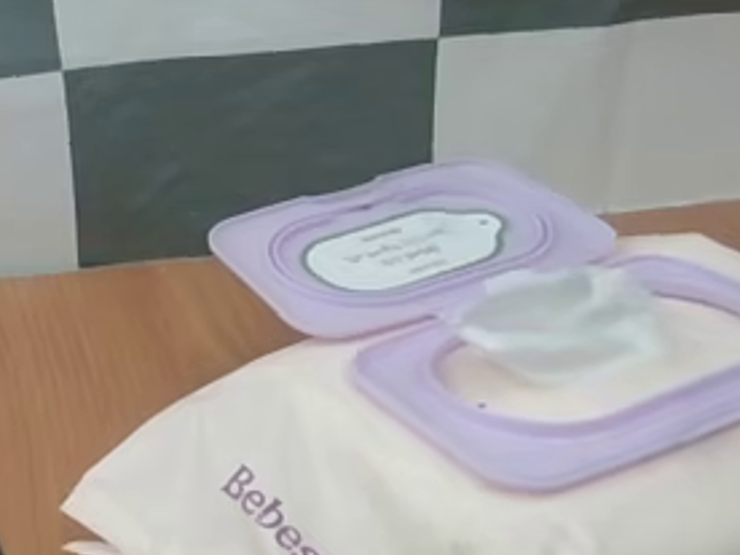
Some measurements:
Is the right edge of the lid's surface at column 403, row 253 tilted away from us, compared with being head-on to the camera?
Yes

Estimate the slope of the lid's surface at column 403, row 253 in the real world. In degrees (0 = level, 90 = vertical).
2 degrees

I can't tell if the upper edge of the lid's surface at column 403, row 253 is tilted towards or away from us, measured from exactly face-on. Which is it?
Away from us

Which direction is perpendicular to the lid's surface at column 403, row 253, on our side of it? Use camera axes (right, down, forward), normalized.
x=0.07, y=-0.84, z=-0.53

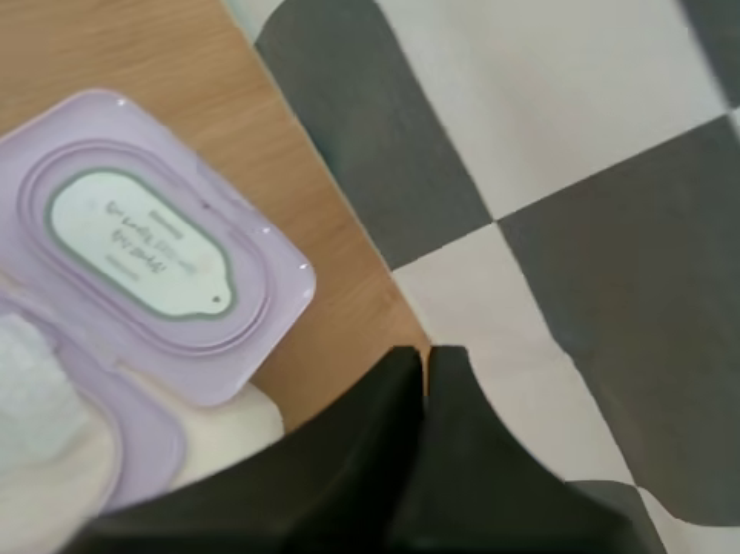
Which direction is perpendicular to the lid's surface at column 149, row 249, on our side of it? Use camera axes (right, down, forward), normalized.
x=0.46, y=-0.19, z=-0.87

